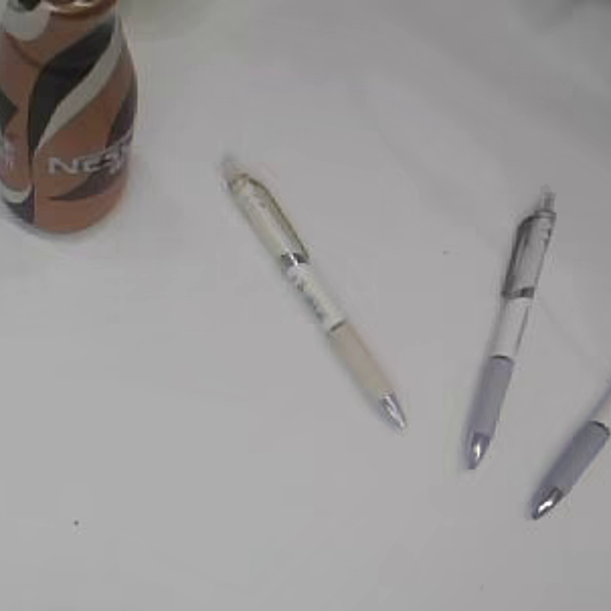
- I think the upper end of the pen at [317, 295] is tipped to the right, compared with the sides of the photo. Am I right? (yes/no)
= No.
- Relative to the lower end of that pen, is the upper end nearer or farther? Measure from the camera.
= Farther.
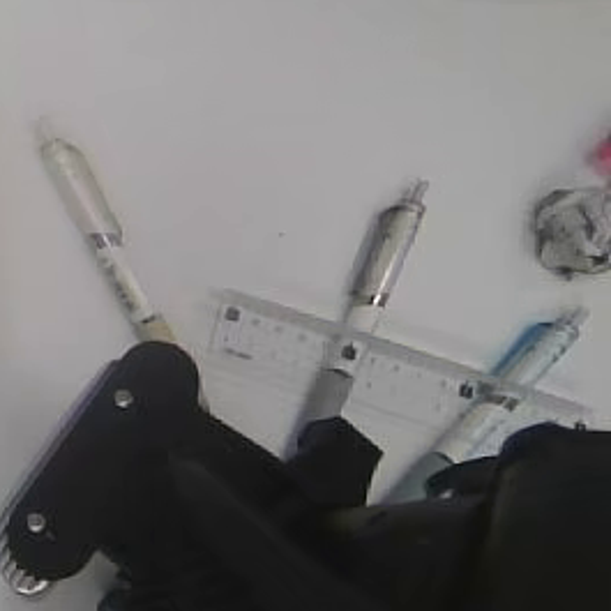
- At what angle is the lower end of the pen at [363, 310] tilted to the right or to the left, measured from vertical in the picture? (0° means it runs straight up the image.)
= 22 degrees to the left.
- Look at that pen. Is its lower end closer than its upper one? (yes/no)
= Yes.
